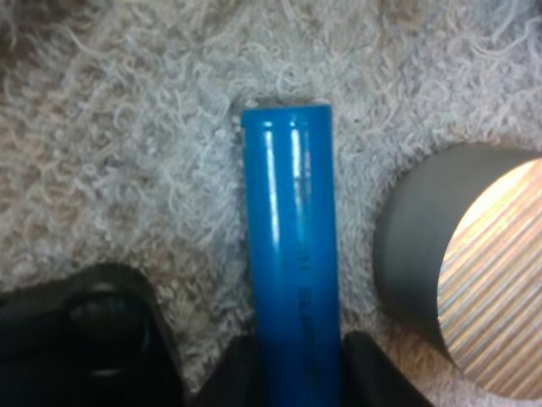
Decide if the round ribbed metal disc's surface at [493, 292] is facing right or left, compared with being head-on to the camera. right
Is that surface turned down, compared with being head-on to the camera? yes
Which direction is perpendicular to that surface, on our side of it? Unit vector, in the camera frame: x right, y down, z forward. x=0.19, y=0.18, z=-0.97
